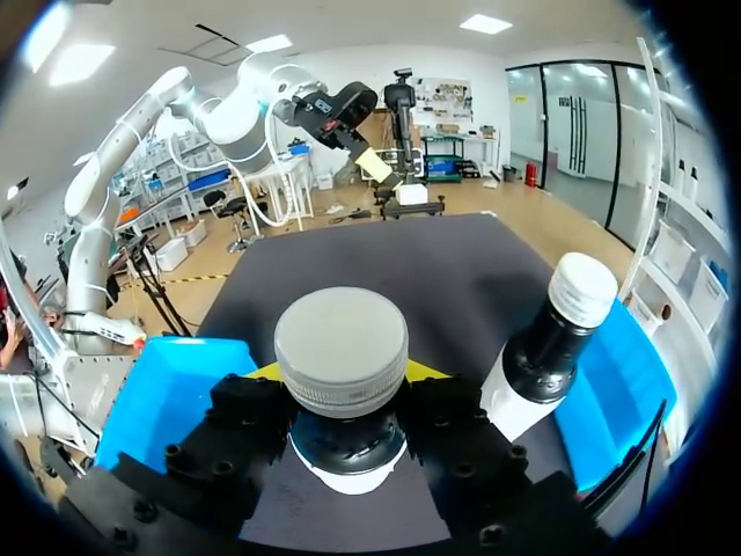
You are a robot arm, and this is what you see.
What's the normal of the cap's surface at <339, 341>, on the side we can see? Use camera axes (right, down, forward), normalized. x=0.04, y=-0.72, z=-0.69
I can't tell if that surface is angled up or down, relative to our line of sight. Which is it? Up.
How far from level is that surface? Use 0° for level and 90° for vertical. 10 degrees.
